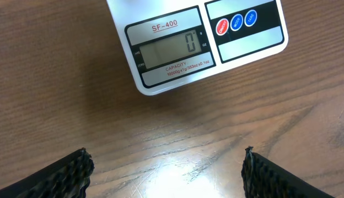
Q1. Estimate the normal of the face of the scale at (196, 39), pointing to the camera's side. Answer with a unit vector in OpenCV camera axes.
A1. (0.15, 0.08, -0.99)

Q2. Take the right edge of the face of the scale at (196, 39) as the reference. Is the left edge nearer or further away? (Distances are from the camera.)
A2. nearer

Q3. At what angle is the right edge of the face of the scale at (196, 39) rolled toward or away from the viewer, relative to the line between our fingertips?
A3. 8 degrees away

